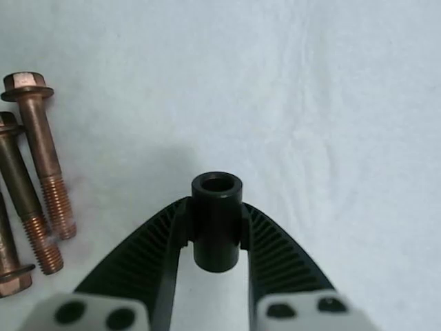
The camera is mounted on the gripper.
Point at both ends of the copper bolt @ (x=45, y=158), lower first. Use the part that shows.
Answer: (x=68, y=238) and (x=20, y=72)
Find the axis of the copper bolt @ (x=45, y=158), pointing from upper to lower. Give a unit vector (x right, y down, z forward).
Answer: [0.21, 0.97, 0.12]
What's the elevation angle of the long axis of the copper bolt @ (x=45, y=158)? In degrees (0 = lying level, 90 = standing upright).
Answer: 6 degrees
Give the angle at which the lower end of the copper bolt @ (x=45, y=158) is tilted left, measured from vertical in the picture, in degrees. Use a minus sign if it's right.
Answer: -16
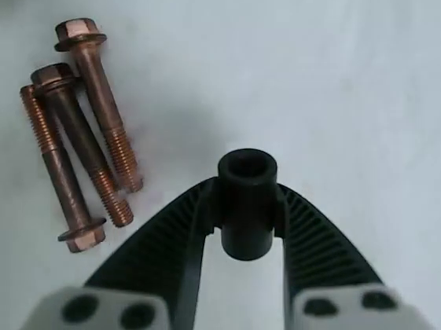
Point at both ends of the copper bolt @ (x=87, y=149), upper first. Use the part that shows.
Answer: (x=45, y=66) and (x=126, y=225)
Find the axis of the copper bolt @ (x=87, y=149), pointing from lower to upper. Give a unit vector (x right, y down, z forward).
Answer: [-0.39, -0.90, -0.20]
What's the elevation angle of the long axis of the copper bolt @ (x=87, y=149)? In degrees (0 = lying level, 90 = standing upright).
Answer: 5 degrees
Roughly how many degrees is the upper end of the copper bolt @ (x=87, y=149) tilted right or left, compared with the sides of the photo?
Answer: 27 degrees left
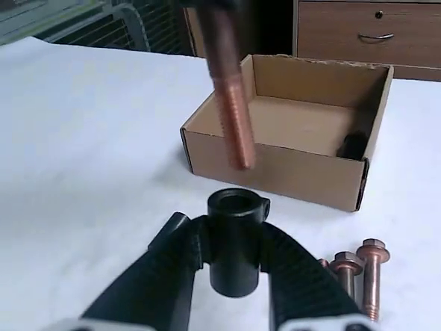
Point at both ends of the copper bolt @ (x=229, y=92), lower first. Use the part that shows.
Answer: (x=245, y=169) and (x=212, y=4)
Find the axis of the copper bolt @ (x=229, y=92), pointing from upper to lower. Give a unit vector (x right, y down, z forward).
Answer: [0.21, 0.93, 0.31]
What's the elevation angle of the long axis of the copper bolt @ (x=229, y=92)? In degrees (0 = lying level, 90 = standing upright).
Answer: 69 degrees
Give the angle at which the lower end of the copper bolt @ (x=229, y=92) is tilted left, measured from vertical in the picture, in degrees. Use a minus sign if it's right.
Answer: -11
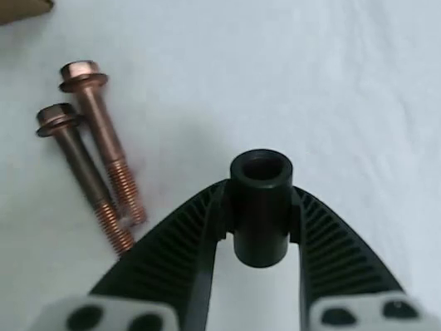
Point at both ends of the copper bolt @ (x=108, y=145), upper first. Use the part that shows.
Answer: (x=75, y=62) and (x=139, y=224)
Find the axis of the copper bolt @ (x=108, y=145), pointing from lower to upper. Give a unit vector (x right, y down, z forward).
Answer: [-0.36, -0.93, -0.06]
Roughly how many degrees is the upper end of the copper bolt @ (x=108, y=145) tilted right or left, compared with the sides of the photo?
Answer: 22 degrees left
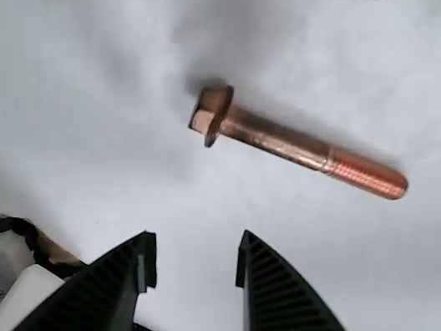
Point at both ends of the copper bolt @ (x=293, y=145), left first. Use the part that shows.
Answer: (x=195, y=105) and (x=405, y=191)
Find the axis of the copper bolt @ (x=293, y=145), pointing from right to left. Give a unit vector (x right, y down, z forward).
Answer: [-0.92, -0.38, -0.11]
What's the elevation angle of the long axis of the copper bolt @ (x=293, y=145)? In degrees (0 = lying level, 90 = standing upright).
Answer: 2 degrees
